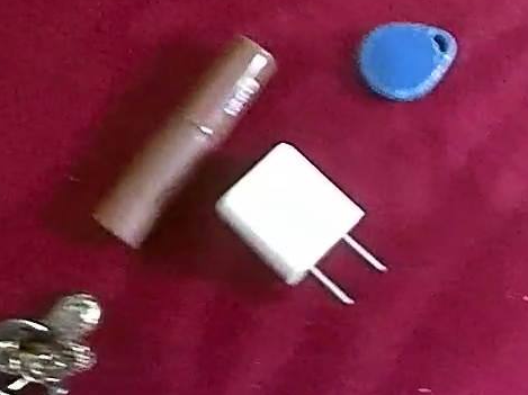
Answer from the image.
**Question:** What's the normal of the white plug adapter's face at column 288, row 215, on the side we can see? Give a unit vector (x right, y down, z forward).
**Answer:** (-0.03, -0.07, -1.00)

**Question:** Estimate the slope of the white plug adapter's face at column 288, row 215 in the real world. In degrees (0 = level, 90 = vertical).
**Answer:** 10 deg

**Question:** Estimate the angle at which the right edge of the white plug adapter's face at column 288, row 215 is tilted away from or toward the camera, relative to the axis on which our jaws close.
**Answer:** 1 deg toward the camera

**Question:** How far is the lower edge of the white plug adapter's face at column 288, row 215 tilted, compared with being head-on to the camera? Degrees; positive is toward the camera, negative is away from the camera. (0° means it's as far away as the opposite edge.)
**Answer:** 2

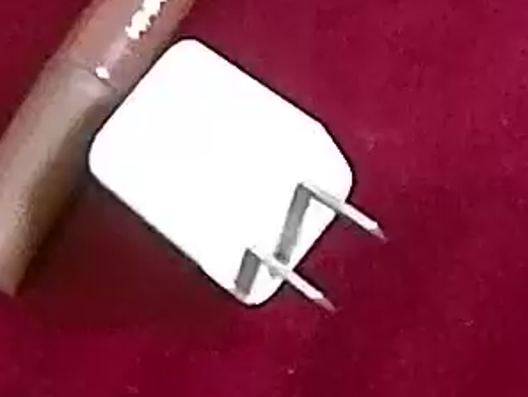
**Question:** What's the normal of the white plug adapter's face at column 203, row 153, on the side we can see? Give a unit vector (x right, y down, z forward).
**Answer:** (-0.32, -0.27, -0.91)

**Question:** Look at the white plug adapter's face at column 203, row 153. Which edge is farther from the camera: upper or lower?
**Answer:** the upper edge

